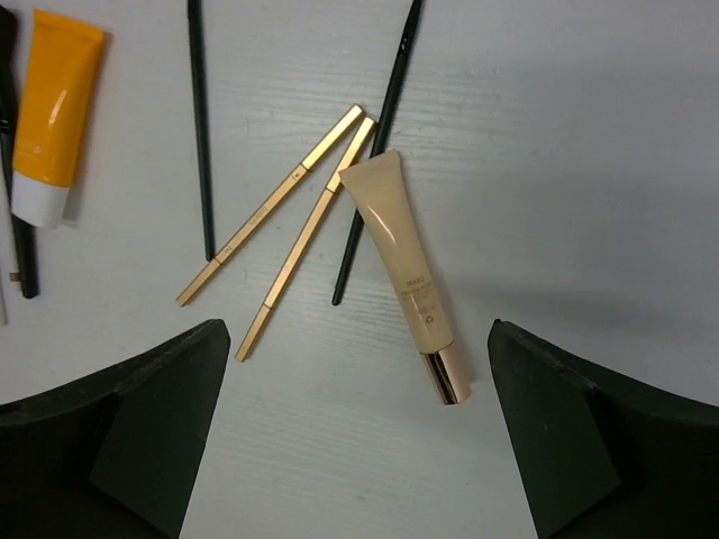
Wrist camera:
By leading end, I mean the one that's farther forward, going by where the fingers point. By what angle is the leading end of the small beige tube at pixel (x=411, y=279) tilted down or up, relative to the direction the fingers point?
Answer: 41 degrees up.
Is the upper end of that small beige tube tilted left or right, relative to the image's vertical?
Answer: Left.
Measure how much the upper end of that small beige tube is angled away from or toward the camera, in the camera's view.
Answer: 4 degrees toward.
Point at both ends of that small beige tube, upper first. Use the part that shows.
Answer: (x=365, y=160) and (x=458, y=402)
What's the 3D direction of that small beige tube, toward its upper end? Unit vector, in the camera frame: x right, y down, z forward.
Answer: [-0.36, -0.93, 0.00]
